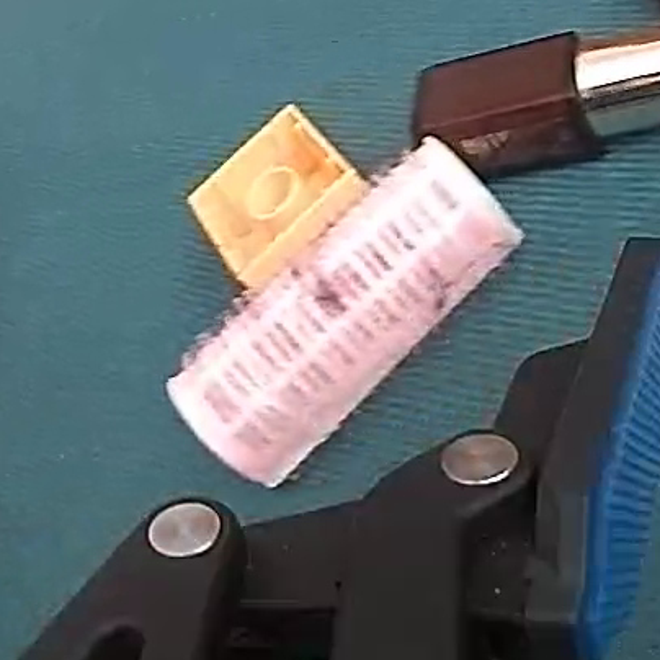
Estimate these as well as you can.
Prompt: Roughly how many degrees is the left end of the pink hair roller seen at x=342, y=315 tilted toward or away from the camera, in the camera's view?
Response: away by 4°

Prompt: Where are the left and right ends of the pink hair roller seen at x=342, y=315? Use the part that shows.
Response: x=206, y=449 and x=481, y=181

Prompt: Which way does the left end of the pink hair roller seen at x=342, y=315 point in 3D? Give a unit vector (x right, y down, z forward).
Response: (-0.72, 0.69, 0.08)

